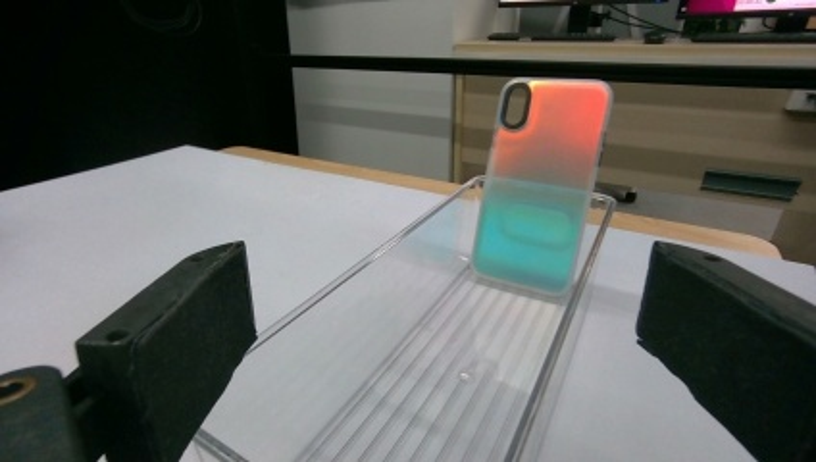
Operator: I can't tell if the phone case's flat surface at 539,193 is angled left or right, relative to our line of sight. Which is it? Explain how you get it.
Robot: Normal (right, down, forward): x=-0.46, y=0.13, z=-0.88
Result: Left
